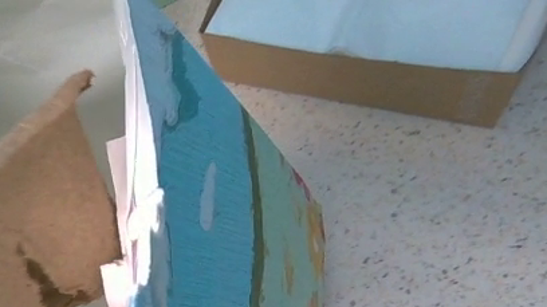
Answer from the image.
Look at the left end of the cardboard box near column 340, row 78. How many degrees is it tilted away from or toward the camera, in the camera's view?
13 degrees away from the camera
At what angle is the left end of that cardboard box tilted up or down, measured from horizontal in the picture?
9 degrees up
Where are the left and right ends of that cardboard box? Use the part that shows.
column 195, row 54 and column 507, row 106
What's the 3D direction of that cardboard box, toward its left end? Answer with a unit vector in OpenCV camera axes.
[-0.92, -0.25, 0.28]
